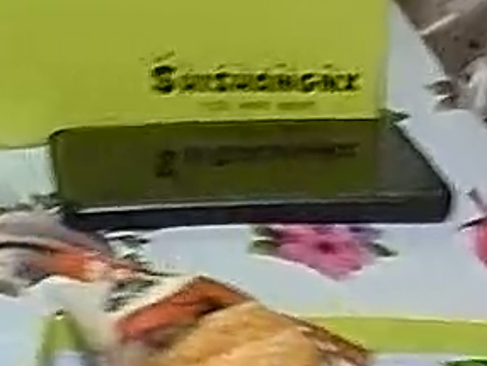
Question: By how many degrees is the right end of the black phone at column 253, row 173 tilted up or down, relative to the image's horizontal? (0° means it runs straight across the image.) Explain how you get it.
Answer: Ends: right column 452, row 177; left column 53, row 178
Result: 0 deg

